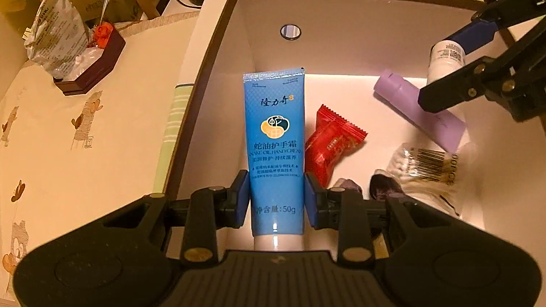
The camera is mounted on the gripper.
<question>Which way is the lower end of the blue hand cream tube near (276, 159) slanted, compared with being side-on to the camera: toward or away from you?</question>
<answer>toward</answer>
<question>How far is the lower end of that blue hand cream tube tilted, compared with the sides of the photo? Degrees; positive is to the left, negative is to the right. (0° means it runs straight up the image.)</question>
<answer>1</answer>
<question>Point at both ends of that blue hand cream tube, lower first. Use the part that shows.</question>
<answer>(275, 250) and (277, 68)</answer>
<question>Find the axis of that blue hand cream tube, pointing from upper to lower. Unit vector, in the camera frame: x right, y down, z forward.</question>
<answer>x=-0.01, y=0.97, z=-0.25</answer>
